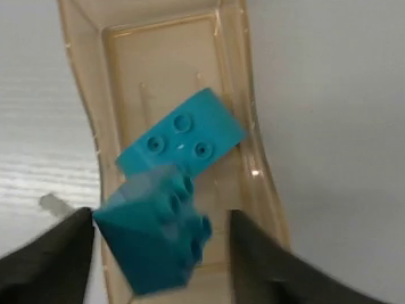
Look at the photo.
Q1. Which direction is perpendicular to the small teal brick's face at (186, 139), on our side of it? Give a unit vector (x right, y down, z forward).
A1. [0.09, -0.06, -0.99]

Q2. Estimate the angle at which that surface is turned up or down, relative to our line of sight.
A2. 5 degrees up

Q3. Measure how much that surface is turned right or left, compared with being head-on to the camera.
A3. 3 degrees right

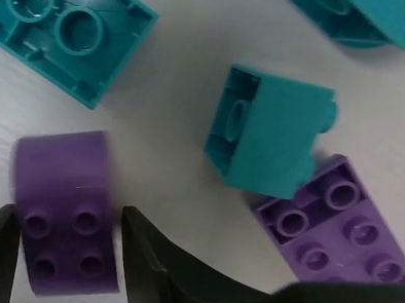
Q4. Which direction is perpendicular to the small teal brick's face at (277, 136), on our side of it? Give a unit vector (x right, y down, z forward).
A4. [0.17, 0.28, -0.94]

